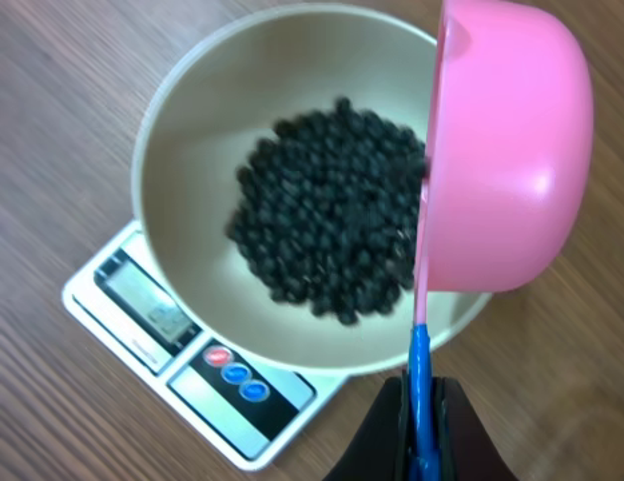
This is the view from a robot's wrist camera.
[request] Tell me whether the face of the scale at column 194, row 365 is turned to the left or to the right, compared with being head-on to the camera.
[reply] left
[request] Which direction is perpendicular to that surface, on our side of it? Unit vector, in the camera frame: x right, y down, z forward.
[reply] (-0.13, -0.07, -0.99)
